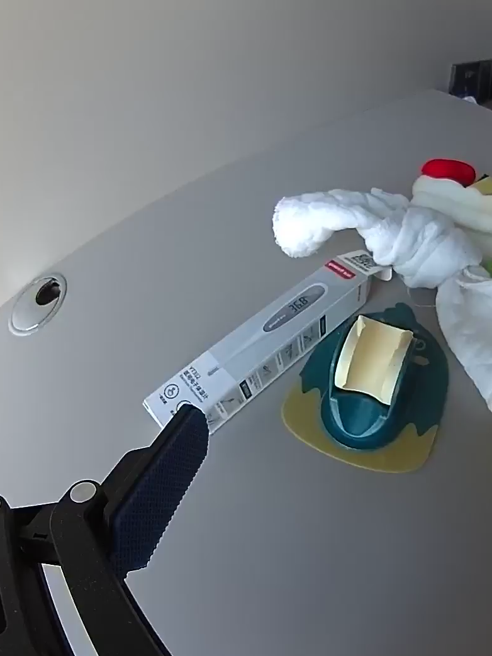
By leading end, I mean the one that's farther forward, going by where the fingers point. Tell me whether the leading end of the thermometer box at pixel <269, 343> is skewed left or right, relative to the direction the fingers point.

Right

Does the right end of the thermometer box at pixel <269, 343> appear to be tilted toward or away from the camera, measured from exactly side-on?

Away

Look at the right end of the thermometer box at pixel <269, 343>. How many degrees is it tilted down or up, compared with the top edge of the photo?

Up by 37 degrees

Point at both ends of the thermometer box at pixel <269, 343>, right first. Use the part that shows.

<381, 260> and <159, 427>

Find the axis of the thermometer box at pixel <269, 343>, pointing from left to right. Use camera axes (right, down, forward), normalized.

x=0.79, y=-0.56, z=0.25

